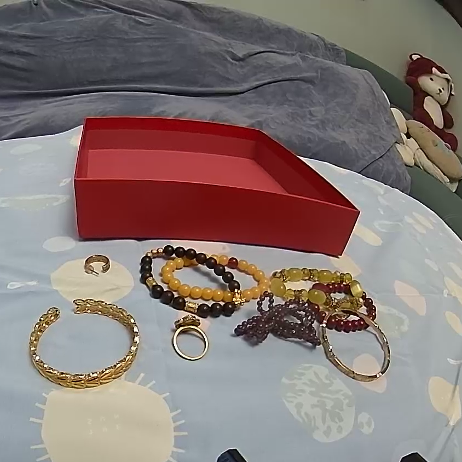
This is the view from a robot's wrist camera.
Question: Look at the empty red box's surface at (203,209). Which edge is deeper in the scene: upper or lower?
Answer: Lower.

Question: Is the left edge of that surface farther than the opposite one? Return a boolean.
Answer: False

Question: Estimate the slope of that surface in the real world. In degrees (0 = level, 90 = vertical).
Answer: 90 degrees.

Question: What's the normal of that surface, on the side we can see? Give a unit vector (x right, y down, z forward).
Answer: (0.28, 0.52, -0.80)

